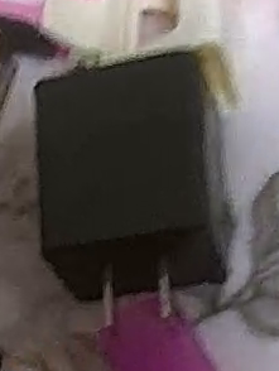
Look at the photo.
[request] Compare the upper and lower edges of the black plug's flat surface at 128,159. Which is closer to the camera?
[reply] lower
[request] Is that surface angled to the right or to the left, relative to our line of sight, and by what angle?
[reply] left by 18°
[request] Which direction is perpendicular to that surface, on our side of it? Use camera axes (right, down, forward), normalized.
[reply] x=-0.24, y=-0.51, z=-0.83
